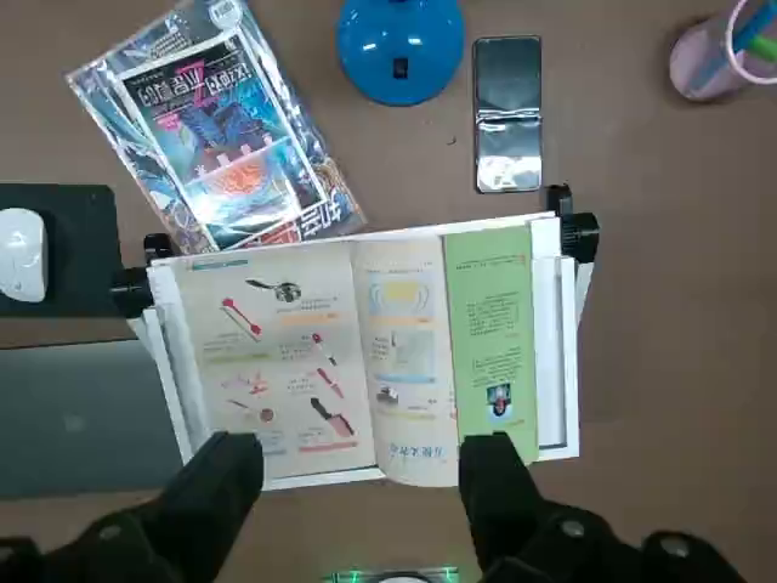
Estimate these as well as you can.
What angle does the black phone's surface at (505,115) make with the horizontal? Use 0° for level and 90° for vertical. 1 degree
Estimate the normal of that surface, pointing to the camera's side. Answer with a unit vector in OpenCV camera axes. x=-0.01, y=0.22, z=-0.98
